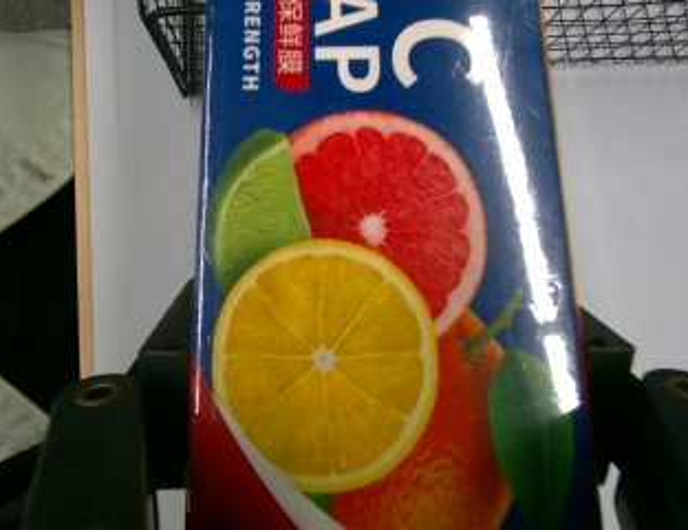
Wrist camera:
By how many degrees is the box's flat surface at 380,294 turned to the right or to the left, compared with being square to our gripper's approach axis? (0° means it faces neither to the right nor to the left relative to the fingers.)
2 degrees left

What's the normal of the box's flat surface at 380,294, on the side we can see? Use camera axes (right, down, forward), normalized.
(0.02, -0.20, -0.98)

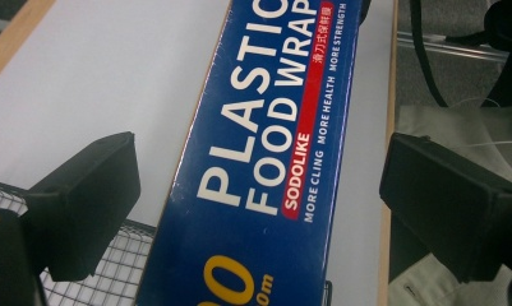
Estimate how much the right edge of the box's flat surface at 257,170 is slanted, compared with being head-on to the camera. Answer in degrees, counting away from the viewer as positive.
-3

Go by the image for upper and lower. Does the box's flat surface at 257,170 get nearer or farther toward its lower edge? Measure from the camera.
nearer

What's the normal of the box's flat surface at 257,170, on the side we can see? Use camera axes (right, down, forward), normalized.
(-0.05, -0.31, -0.95)

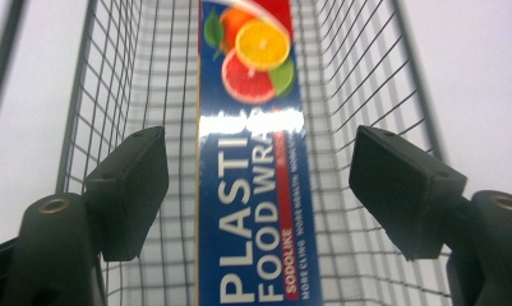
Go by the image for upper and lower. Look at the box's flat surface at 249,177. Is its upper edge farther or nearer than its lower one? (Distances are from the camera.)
farther

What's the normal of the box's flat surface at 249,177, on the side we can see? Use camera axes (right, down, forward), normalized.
(0.07, -0.32, -0.95)

